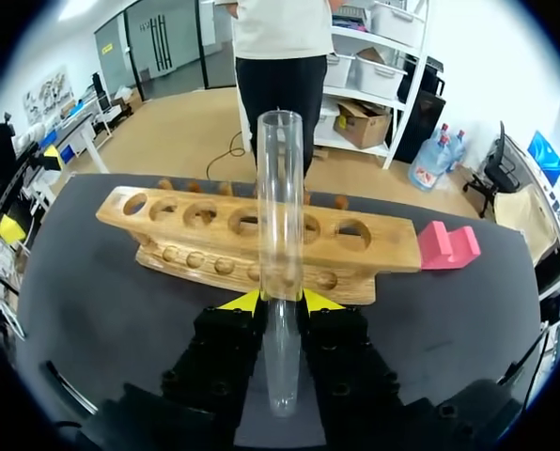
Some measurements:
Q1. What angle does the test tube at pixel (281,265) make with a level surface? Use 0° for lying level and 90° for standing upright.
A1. 29 degrees.

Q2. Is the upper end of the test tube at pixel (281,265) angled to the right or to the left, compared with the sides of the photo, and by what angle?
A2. 0 degrees.

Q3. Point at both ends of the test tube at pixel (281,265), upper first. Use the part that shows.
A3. (282,110) and (282,416)

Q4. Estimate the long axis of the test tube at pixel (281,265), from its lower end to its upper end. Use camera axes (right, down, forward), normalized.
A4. (0.01, -1.00, 0.09)

